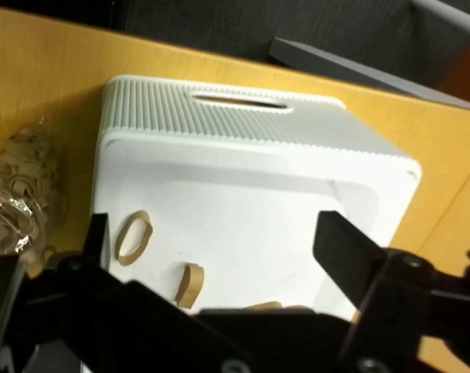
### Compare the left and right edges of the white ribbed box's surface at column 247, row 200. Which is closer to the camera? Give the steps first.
Normal (right, down, forward): (0.18, 0.48, -0.86)
Result: left

